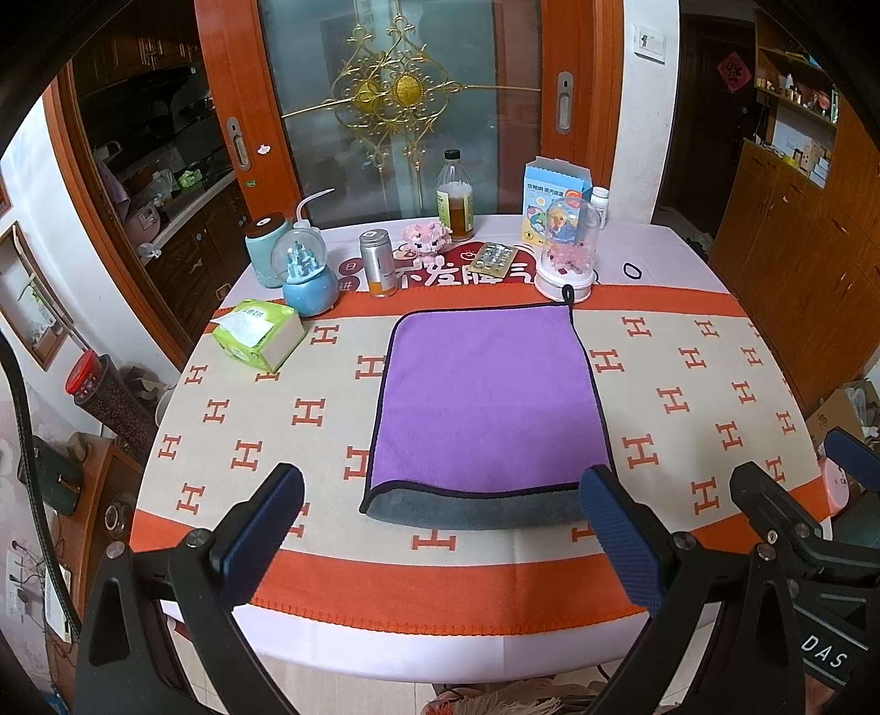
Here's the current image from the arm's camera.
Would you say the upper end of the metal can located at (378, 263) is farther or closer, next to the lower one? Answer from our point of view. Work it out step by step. Ends: upper (372, 229); lower (385, 296)
Axis, lower to upper (right, down, forward): (-0.09, -0.75, -0.65)
Result: Closer.
